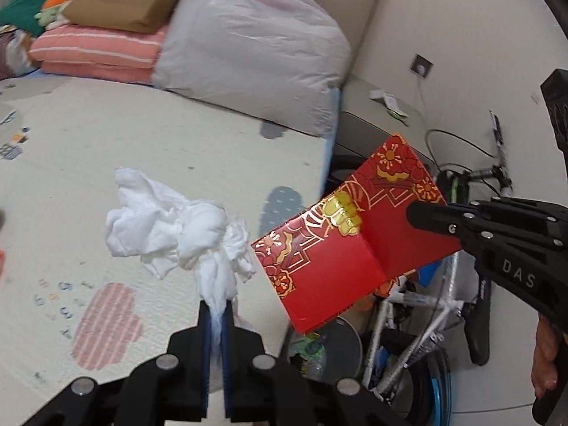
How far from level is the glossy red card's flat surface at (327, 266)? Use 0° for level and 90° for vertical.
30°.
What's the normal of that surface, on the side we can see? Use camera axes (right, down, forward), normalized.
(-0.06, -0.22, -0.97)
